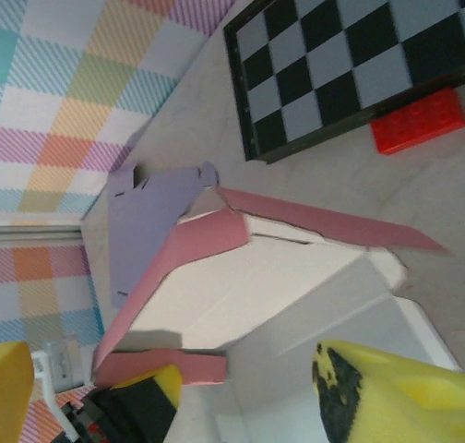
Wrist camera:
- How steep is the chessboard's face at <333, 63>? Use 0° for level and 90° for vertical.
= 1°
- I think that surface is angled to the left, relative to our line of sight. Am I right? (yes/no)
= yes
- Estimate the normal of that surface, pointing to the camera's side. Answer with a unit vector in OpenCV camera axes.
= x=-0.69, y=0.01, z=-0.73
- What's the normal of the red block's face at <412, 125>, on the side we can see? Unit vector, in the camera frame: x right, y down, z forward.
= x=-0.67, y=0.13, z=-0.73
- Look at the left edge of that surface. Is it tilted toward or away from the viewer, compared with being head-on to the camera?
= away
